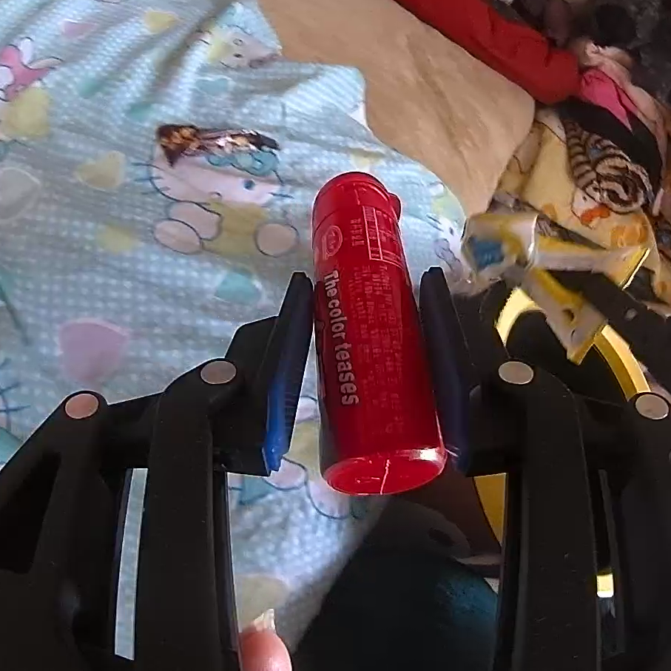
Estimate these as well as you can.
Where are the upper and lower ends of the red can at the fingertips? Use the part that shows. <348, 172> and <396, 493>
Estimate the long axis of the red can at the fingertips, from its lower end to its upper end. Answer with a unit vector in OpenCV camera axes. (-0.10, -0.93, 0.36)
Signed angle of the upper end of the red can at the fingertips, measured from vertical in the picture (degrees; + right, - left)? -9
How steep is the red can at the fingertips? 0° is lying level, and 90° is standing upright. 3 deg
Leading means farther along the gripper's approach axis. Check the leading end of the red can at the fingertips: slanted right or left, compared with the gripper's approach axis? left
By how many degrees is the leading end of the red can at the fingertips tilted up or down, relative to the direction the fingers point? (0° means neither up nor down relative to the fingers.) 34 deg up
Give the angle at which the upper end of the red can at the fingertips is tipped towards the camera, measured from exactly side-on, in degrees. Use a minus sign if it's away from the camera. -24
